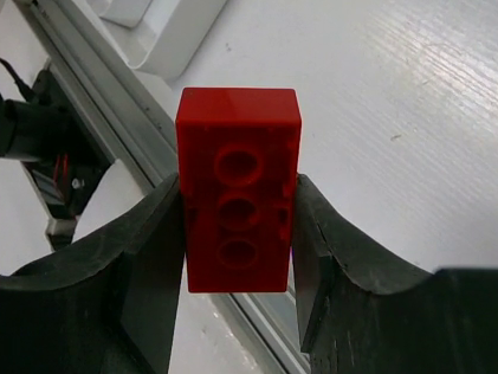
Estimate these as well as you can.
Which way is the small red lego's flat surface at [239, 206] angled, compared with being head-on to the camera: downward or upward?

downward

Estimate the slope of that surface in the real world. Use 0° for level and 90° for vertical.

55°

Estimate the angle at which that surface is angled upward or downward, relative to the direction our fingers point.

21° upward

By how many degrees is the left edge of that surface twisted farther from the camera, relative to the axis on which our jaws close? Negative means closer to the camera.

-2

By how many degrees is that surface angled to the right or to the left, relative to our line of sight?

0°

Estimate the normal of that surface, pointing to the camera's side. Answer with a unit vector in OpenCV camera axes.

[0.02, 0.60, -0.80]

